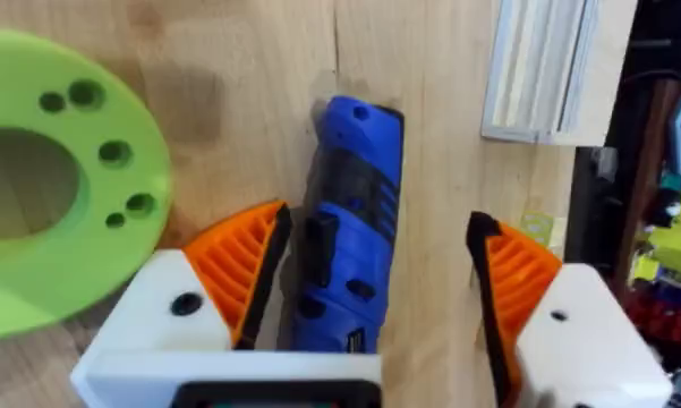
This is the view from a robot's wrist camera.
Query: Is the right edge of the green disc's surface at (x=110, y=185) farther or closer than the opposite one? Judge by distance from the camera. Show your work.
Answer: Normal (right, down, forward): x=0.61, y=0.23, z=-0.76
Result: farther
